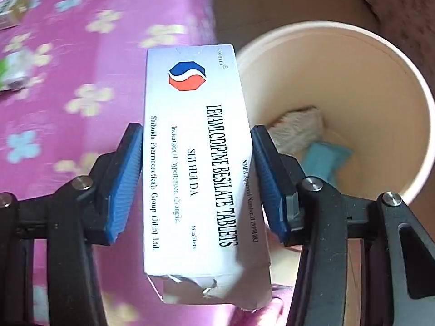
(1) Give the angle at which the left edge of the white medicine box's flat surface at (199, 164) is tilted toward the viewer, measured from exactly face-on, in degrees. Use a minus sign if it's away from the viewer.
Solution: 0
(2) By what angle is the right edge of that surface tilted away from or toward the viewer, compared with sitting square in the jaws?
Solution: toward by 2 deg
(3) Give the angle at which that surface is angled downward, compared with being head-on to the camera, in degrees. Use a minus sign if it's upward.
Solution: -20
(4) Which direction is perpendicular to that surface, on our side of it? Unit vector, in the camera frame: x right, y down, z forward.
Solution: [0.05, -0.35, -0.93]
